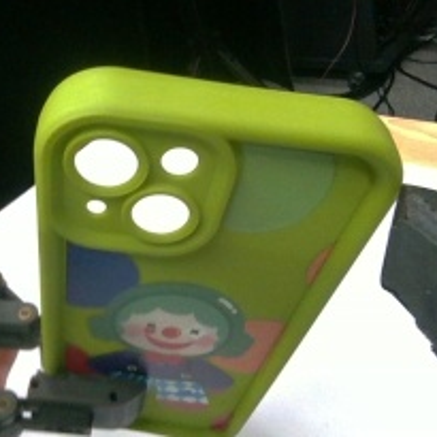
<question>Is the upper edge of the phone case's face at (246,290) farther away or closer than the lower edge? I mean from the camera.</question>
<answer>Closer</answer>
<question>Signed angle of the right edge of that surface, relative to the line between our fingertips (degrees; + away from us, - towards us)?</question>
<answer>-6</answer>
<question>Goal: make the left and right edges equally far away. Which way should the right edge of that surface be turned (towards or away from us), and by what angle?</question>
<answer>Turn it towards us by 5 degrees</answer>
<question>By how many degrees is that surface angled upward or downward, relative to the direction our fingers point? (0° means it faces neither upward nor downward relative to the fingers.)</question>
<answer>Down by 22 degrees</answer>
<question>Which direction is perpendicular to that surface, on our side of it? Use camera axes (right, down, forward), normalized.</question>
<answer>[0.02, 0.70, -0.71]</answer>
